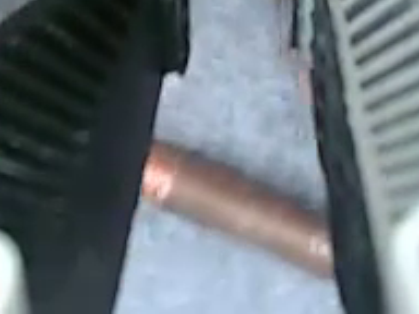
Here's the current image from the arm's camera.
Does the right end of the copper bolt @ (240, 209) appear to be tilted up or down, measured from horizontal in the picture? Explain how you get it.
Ends: right (339, 253); left (145, 166)
Result: Down
